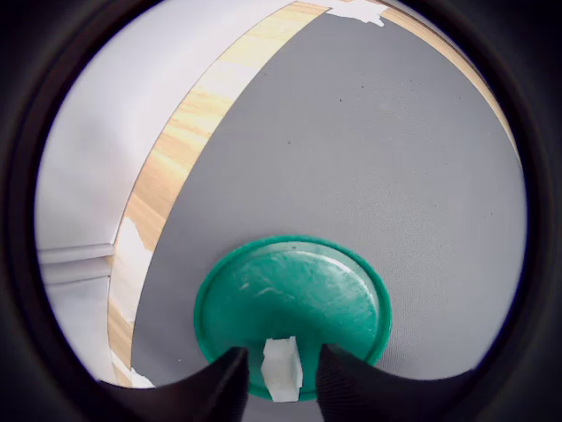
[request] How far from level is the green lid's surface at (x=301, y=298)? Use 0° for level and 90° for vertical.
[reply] 1 degree
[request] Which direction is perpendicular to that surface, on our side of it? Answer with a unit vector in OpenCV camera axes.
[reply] [-0.12, -0.07, -0.99]
